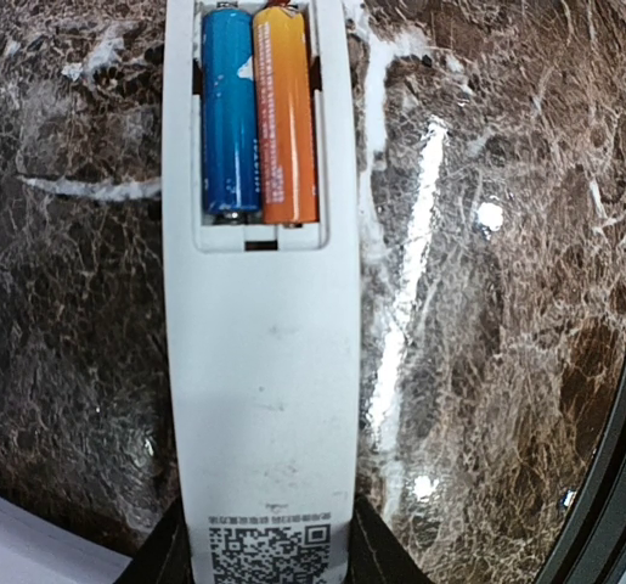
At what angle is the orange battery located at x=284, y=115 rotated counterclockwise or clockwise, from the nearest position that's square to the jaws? 3 degrees counterclockwise
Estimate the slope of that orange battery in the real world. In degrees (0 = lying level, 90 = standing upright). 3 degrees
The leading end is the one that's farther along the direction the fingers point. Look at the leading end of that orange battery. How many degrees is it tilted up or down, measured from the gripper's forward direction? 73 degrees up
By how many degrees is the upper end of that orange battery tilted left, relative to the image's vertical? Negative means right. 5
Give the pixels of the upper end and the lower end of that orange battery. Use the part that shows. x=274, y=7 and x=293, y=223
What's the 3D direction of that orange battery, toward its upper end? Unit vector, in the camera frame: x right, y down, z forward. [-0.06, -0.99, -0.12]
